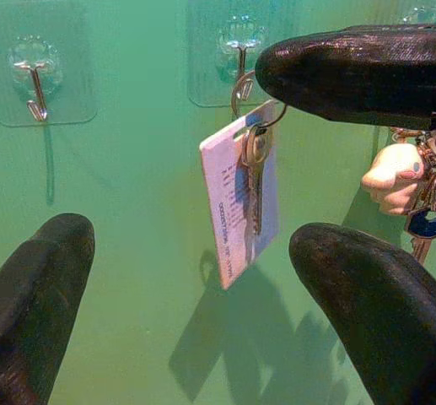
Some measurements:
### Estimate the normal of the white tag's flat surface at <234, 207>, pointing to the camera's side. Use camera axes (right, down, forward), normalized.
x=0.76, y=0.28, z=-0.59

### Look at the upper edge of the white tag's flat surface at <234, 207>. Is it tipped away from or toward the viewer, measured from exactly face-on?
Toward the viewer.

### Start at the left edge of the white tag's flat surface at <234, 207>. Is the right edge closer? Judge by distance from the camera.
No.

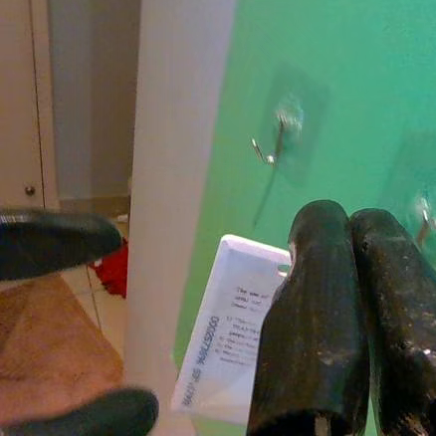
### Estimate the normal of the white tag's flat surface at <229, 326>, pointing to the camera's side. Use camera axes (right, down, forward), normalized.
x=-0.18, y=0.42, z=-0.89

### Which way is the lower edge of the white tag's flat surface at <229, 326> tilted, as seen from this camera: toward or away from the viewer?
Away from the viewer.

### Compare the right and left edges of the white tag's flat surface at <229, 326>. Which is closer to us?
The right edge.

